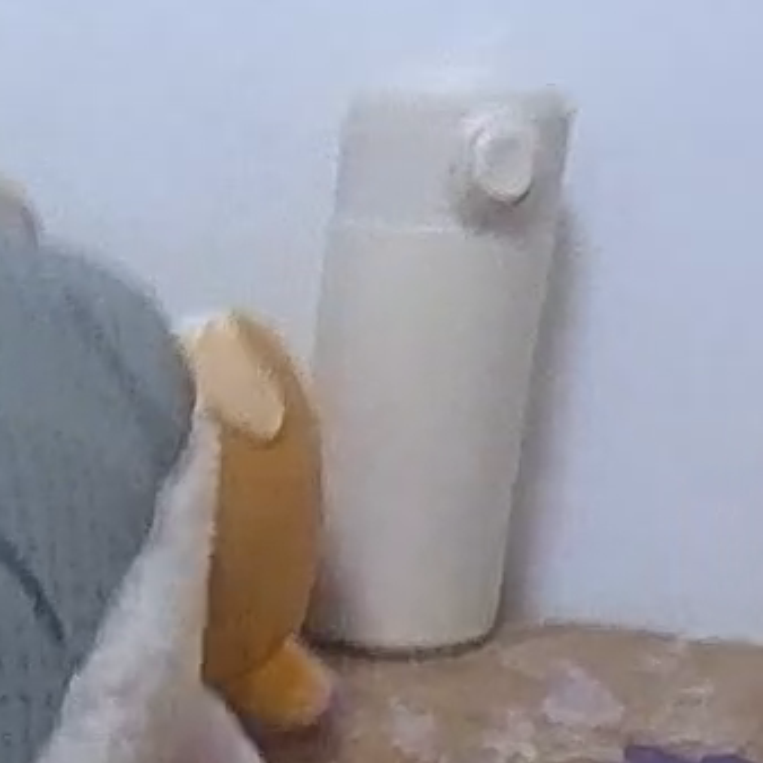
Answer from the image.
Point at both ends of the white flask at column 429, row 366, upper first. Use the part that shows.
column 458, row 86 and column 407, row 651

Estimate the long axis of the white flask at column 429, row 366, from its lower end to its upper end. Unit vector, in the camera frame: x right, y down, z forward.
x=0.05, y=-0.98, z=-0.19

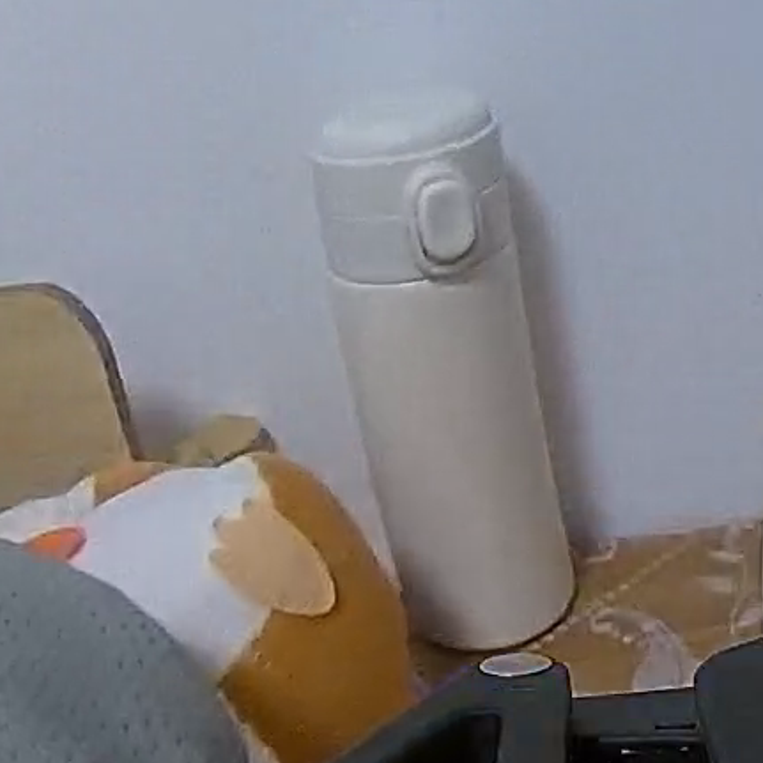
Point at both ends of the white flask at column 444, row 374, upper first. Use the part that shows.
column 403, row 97 and column 509, row 646

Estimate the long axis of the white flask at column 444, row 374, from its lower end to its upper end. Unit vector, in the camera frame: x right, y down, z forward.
x=-0.20, y=-0.89, z=-0.42

